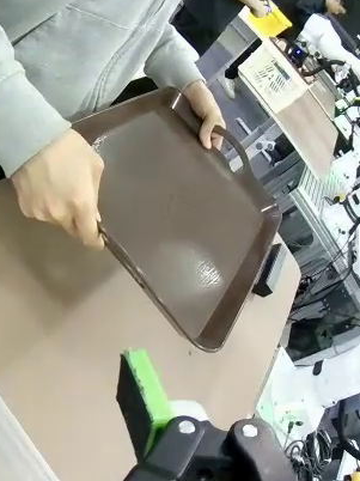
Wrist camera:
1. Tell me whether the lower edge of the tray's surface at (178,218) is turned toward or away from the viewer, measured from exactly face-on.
Toward the viewer
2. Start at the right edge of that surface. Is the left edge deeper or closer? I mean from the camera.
Closer
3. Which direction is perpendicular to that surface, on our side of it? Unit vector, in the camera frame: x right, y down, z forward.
(0.65, -0.45, -0.61)
